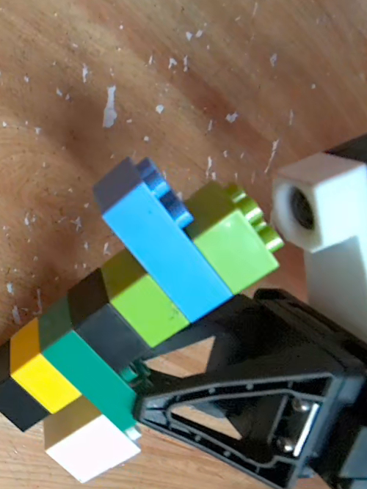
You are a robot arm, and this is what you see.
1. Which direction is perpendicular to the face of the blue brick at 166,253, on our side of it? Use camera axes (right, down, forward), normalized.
(0.08, 0.62, -0.78)
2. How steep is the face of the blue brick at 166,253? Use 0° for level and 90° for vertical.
50°
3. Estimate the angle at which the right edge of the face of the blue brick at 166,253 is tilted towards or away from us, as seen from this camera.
4° away
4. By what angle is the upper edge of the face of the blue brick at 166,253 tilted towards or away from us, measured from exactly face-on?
39° towards
